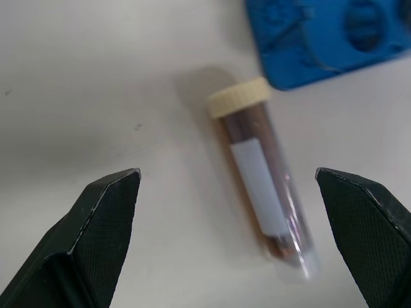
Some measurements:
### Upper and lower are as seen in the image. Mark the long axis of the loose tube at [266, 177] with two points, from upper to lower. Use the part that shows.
[234, 85] and [301, 279]

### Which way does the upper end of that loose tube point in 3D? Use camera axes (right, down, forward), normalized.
[-0.35, -0.93, -0.14]

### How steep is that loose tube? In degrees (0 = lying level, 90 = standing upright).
1 degree

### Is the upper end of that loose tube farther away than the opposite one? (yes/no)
no

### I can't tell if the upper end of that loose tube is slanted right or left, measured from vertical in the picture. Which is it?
left

